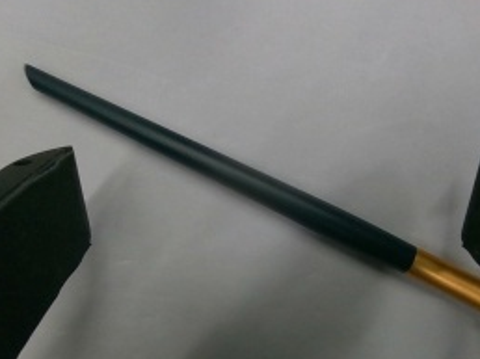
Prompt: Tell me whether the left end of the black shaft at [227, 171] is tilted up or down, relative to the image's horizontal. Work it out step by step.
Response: Ends: left [23, 73]; right [412, 262]
Result: up

